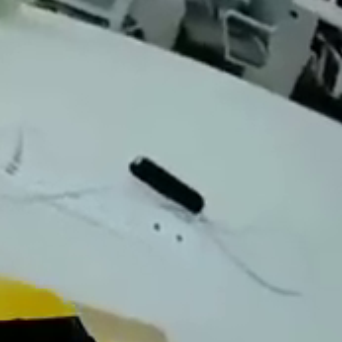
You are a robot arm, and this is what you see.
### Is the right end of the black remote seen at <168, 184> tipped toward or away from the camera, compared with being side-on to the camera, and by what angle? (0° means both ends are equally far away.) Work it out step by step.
Ends: right <203, 208>; left <132, 161>
Axis, left to right (right, down, forward): x=0.85, y=0.51, z=-0.13
Result: 7° toward

